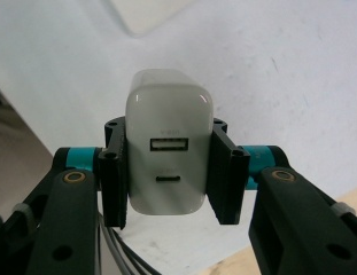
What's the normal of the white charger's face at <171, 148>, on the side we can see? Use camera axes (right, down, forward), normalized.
x=0.15, y=0.31, z=-0.94
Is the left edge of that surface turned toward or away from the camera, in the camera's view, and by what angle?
Toward by 8°.
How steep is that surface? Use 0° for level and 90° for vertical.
3°.
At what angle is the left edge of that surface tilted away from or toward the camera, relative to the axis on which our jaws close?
0°.
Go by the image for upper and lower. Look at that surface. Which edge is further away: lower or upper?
Lower.
